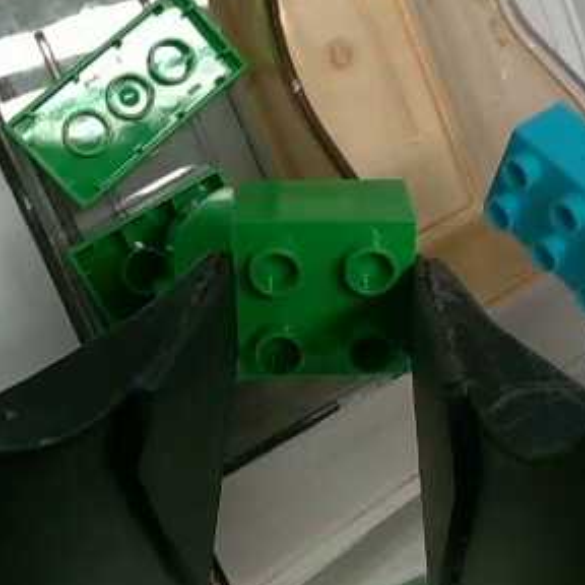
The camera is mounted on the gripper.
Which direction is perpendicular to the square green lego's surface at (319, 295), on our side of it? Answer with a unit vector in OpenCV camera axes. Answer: (-0.06, 0.45, -0.89)
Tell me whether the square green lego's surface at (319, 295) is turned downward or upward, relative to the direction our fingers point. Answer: up
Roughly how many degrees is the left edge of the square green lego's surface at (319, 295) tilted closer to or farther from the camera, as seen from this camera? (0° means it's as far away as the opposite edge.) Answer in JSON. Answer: {"direction": "farther", "degrees": 2}
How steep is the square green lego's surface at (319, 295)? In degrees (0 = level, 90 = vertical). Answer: 32°
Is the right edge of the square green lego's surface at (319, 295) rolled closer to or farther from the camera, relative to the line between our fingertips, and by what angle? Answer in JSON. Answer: {"direction": "farther", "degrees": 1}
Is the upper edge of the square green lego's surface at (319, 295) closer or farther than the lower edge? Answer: closer
